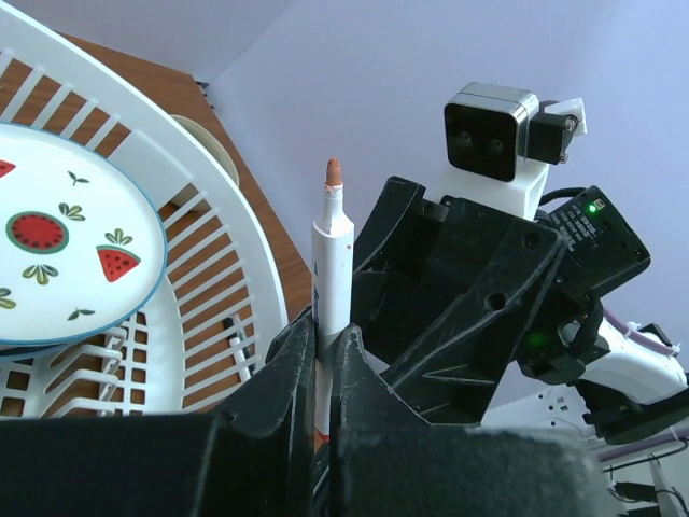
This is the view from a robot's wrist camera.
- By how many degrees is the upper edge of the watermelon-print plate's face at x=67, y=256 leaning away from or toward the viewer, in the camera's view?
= away by 35°
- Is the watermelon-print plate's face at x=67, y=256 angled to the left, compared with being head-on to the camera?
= no
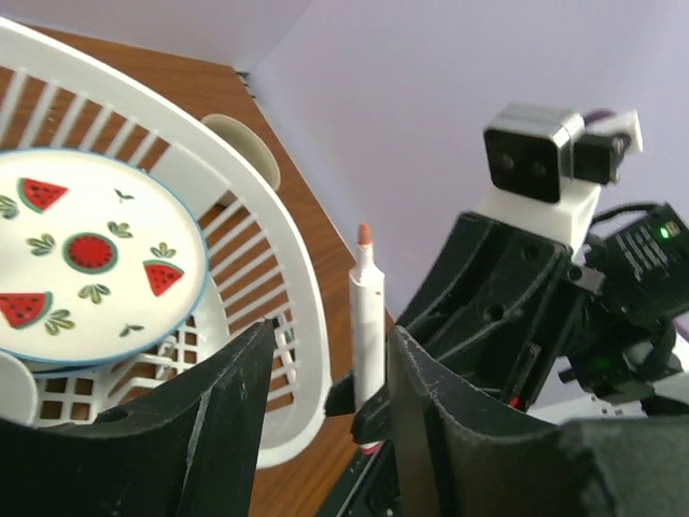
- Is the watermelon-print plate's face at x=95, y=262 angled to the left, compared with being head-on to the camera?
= no
